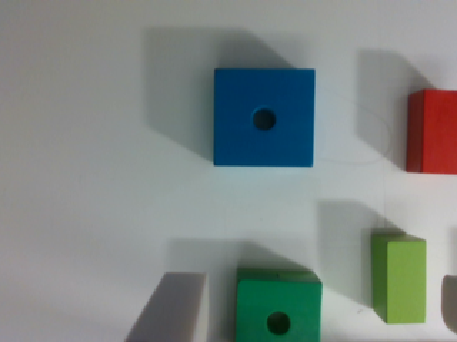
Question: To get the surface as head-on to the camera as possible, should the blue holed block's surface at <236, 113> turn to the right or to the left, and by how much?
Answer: 0 degrees

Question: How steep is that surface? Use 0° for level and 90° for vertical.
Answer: 1 degree

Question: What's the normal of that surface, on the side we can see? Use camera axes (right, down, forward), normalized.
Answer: x=-0.02, y=0.06, z=-1.00

